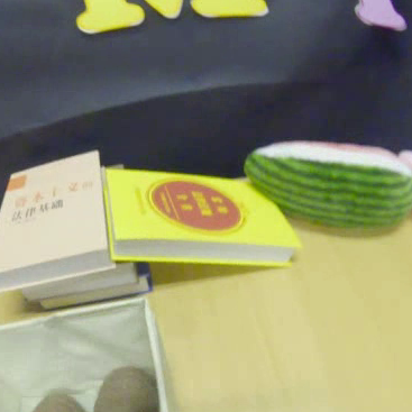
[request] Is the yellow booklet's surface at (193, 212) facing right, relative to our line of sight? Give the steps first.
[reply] Normal (right, down, forward): x=0.28, y=-0.81, z=-0.51
Result: Yes
